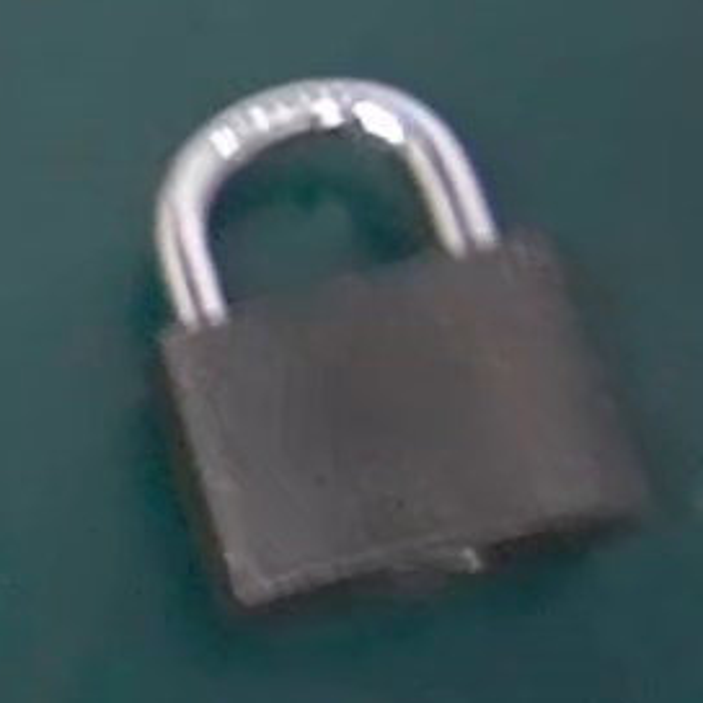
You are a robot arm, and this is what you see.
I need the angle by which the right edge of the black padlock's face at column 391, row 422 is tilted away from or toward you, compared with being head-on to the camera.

11 deg away from me.

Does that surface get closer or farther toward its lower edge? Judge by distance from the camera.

Closer.

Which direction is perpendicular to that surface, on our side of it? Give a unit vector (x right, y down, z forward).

(0.15, -0.43, -0.89)

